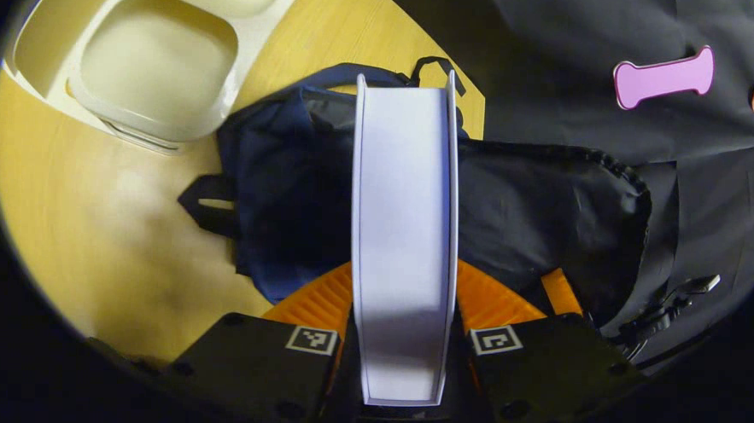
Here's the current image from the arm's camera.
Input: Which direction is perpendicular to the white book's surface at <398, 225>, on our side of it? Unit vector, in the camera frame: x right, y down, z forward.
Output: x=-0.09, y=0.01, z=-1.00
